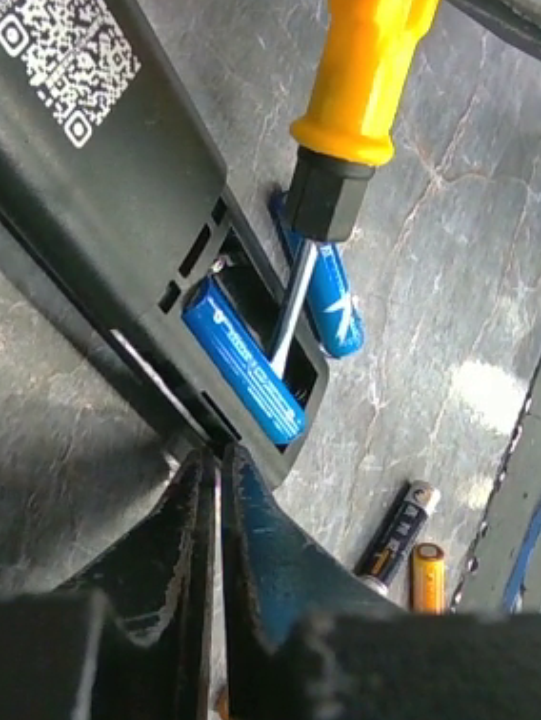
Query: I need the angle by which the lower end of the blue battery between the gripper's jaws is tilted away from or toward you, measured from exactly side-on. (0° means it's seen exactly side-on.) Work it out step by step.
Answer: Ends: lower 296,438; upper 191,289
Axis, upper to lower (right, down, forward): (0.41, 0.61, 0.68)
Result: 42 degrees away from me
